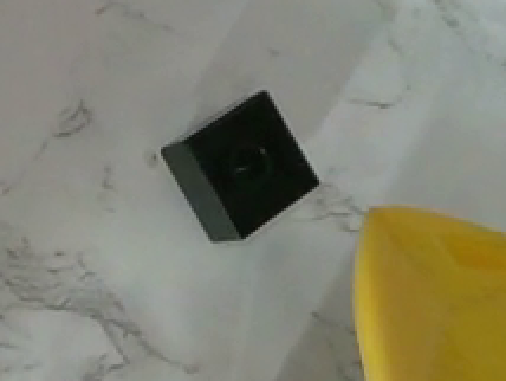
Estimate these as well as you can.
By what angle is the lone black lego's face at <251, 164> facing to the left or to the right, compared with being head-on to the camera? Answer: Right by 23 deg.
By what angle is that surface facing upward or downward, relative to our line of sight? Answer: Up by 7 deg.
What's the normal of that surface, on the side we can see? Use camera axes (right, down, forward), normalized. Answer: x=0.39, y=-0.09, z=-0.92
